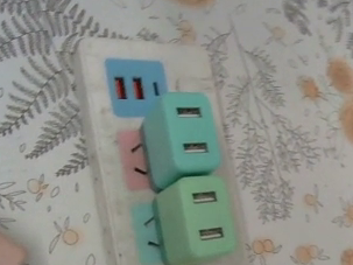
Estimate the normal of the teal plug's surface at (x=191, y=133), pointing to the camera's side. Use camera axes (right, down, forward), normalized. x=0.30, y=-0.35, z=-0.89
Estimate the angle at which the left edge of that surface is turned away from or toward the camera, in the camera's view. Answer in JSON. {"direction": "toward", "degrees": 21}
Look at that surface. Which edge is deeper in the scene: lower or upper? Upper
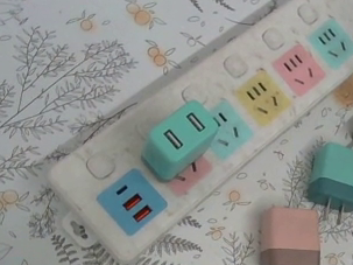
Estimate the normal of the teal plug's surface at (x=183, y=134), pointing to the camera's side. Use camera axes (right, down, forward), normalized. x=0.18, y=-0.36, z=-0.92
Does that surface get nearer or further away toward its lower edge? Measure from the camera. Nearer
